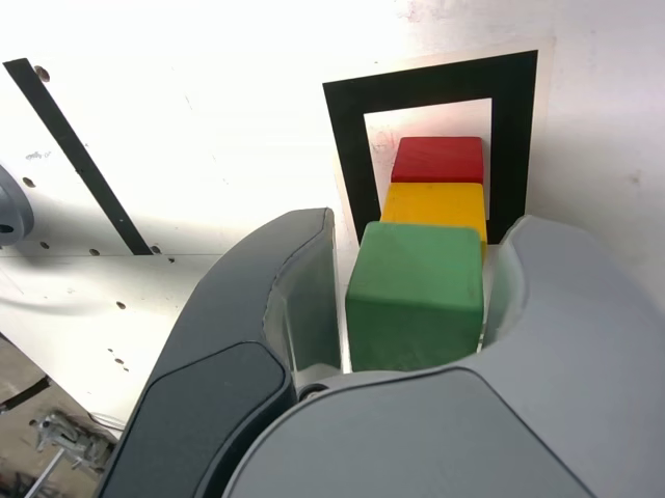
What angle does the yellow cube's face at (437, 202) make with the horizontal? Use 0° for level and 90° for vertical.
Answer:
87 degrees
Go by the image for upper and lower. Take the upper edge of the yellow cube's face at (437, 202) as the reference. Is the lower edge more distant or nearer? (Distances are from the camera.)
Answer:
Nearer
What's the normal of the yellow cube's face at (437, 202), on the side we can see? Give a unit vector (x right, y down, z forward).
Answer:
(-0.15, -0.74, -0.66)
